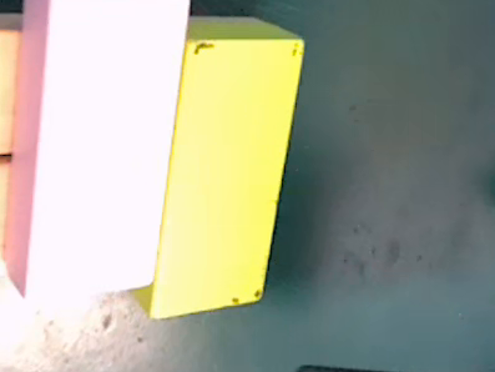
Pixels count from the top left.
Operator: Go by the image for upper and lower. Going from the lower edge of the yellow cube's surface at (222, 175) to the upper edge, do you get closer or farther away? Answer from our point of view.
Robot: closer
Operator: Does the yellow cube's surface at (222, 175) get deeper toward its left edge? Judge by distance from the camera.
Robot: no
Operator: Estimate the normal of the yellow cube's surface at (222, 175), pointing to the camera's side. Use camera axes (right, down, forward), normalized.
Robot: x=0.53, y=0.37, z=-0.76
